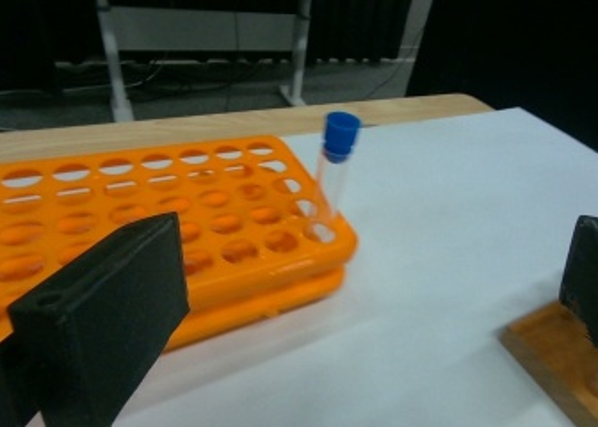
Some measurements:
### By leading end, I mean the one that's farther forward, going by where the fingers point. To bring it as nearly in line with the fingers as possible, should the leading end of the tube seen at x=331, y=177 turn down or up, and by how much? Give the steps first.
Ends: lower x=318, y=240; upper x=344, y=112
Axis, upper to lower (right, down, forward): x=-0.10, y=0.71, z=0.69
Fingers: x=0.09, y=-0.30, z=0.95
Result: Turn it 64 deg up.

